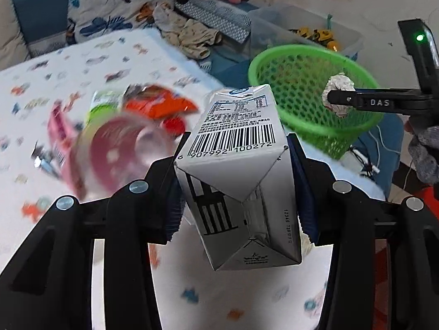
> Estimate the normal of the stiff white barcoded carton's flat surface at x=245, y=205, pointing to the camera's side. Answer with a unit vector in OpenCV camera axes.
(-0.15, 0.38, -0.91)
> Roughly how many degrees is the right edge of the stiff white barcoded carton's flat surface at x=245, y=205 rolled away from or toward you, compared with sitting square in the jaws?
6 degrees toward me.
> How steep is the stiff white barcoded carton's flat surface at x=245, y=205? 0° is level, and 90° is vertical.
62 degrees.
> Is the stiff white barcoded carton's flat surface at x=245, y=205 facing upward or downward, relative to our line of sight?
Downward.
